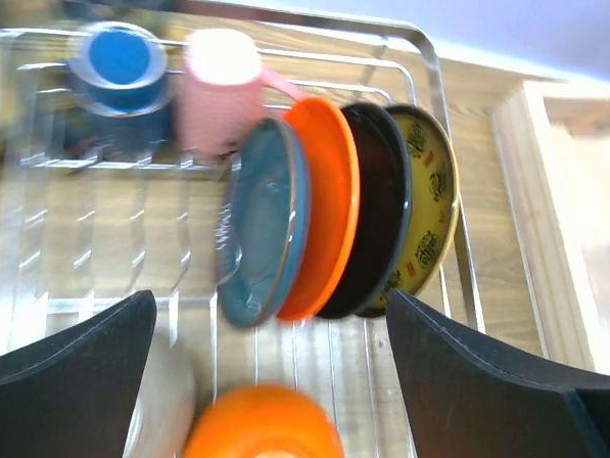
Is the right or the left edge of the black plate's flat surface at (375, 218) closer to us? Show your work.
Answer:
Normal (right, down, forward): [-0.82, -0.12, -0.56]
Result: the right edge
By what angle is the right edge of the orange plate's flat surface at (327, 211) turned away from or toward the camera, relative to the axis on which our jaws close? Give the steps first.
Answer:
Normal (right, down, forward): [-0.85, -0.14, -0.51]
Line between the fingertips: [1.00, -0.01, 0.05]
Result: toward the camera by 61°
